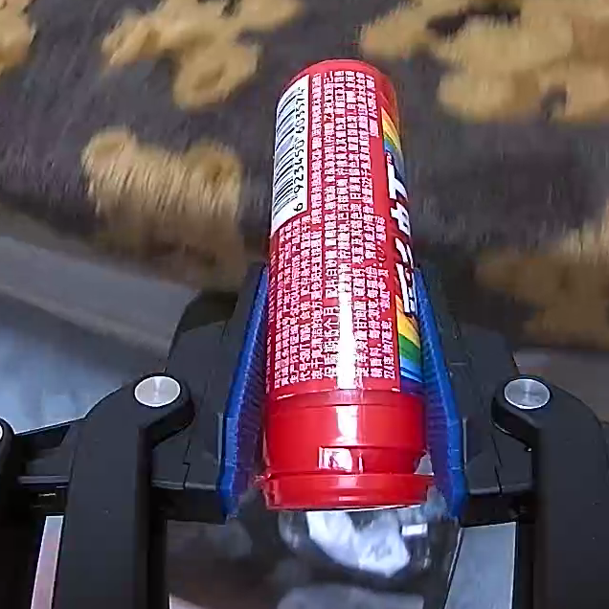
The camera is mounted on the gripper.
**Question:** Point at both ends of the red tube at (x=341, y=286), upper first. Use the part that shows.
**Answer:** (x=335, y=60) and (x=346, y=509)

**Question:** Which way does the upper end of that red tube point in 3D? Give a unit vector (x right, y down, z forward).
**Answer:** [0.01, -0.93, 0.37]

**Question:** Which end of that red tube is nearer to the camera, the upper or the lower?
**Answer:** The lower end.

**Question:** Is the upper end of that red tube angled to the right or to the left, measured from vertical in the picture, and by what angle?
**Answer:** 1° to the left.

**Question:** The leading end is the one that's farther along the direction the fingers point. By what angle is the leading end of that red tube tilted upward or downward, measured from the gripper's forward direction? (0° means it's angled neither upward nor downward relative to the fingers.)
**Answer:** 37° upward.

